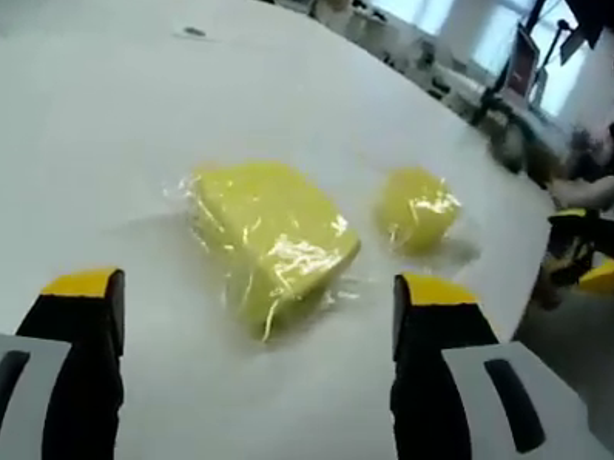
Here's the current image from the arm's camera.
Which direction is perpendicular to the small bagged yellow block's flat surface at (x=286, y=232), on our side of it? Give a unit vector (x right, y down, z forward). (0.44, -0.62, -0.65)
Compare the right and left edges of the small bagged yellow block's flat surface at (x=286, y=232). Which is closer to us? left
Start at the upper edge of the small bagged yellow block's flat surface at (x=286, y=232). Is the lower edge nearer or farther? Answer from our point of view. nearer
